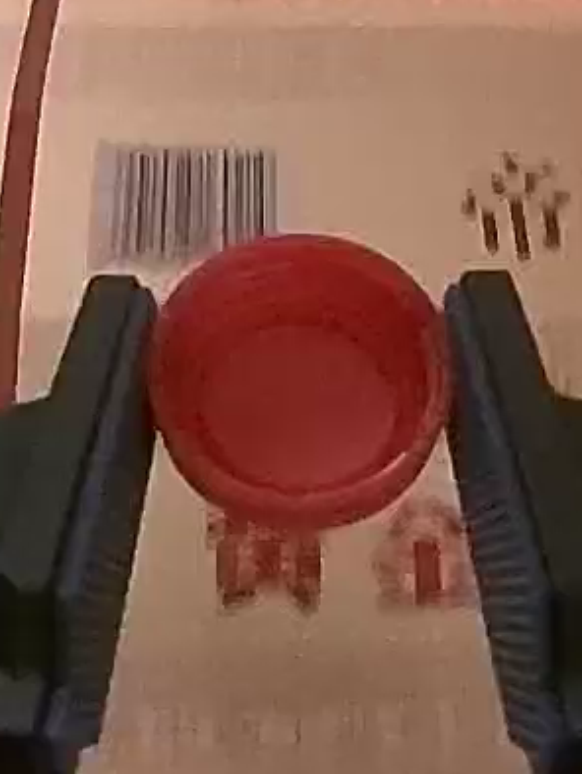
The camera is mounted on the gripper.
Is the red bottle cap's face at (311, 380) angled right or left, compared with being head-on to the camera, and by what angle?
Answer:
2° right
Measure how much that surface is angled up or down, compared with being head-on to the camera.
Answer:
2° up
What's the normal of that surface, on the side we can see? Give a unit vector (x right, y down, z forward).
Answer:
x=0.02, y=-0.03, z=-1.00
